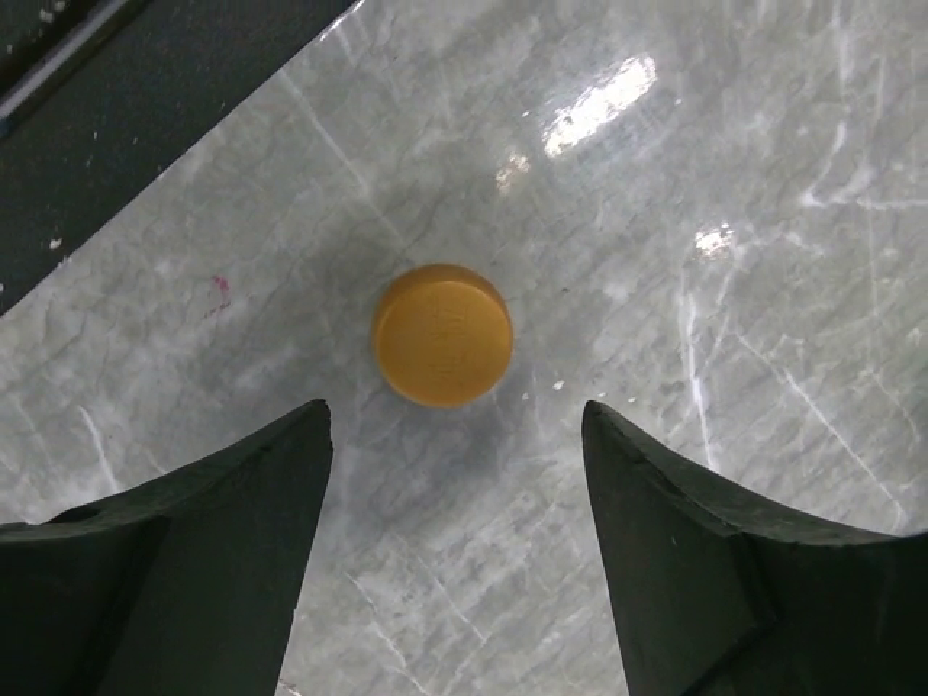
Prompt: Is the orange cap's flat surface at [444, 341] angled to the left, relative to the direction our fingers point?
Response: Nope.

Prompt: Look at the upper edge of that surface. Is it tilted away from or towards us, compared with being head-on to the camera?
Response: Towards us.

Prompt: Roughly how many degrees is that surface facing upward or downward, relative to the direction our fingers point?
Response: Upward by 30 degrees.

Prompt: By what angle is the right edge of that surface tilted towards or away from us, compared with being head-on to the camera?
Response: Away from us by 5 degrees.

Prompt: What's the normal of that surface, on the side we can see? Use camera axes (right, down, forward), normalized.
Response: (0.12, 0.35, -0.93)

